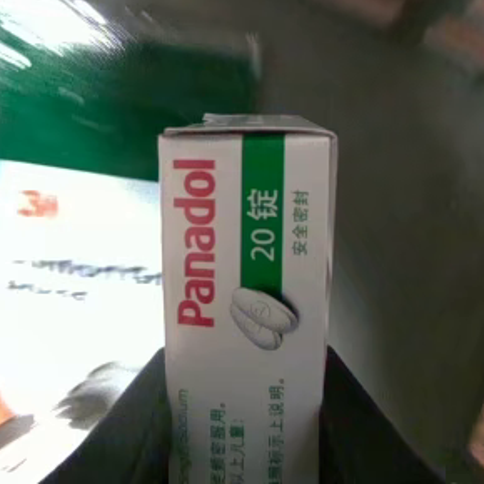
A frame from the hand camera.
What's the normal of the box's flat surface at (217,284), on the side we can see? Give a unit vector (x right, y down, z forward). (-0.05, 0.28, -0.96)
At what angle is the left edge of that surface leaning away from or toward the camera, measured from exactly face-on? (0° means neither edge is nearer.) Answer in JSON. {"direction": "away", "degrees": 6}
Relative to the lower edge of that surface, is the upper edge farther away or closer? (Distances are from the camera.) closer
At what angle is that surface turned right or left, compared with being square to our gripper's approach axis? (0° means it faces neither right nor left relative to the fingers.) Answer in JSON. {"direction": "left", "degrees": 4}
